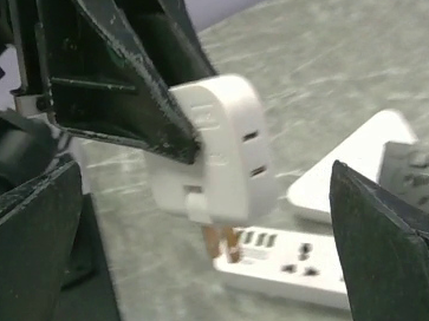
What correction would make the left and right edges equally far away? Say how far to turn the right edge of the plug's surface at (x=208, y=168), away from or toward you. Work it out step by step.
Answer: Normal (right, down, forward): [-0.73, 0.28, -0.63]
Result: turn it away from me by 50°
